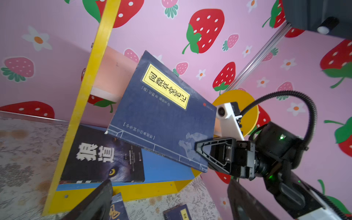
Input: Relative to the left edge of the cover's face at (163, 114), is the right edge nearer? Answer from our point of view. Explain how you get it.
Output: Normal (right, down, forward): (0.55, -0.26, -0.79)
Result: nope
